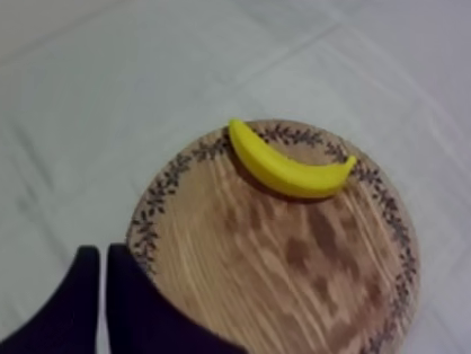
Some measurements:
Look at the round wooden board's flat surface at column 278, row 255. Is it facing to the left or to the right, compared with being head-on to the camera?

Right.

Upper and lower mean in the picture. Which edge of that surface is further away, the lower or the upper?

Upper.

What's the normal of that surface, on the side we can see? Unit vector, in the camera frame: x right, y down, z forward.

x=0.13, y=-0.47, z=-0.87

